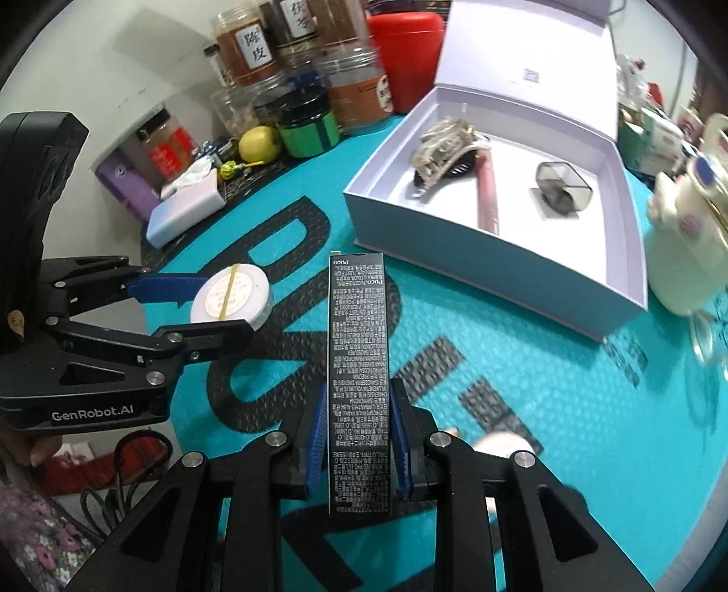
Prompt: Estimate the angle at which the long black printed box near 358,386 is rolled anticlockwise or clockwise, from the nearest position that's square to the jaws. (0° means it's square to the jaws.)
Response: anticlockwise by 1°

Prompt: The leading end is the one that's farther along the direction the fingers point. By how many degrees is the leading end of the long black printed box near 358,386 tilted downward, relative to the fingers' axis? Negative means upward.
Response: -55

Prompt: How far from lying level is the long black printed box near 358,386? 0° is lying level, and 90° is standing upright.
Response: 5°

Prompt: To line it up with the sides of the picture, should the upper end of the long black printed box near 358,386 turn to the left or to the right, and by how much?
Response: turn it right by 1°

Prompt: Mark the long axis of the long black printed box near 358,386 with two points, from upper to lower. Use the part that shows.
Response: 357,253 and 360,517

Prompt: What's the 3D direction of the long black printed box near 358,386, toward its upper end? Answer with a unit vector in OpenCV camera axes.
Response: [-0.02, -0.92, 0.39]

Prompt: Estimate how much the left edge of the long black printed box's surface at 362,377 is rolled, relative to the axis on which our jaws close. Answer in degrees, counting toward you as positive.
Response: -4

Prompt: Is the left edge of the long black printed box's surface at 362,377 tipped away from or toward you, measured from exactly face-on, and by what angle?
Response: away by 3°

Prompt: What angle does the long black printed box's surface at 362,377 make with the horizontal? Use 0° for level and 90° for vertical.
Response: 9°

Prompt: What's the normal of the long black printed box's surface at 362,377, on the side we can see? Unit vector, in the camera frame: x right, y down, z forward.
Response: [-0.05, -0.38, -0.92]

